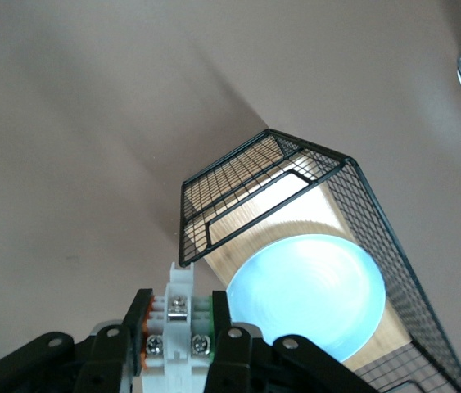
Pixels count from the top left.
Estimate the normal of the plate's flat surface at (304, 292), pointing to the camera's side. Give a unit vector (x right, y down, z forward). [0.11, 0.30, -0.95]
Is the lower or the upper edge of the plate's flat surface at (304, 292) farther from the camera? lower
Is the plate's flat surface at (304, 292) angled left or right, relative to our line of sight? right
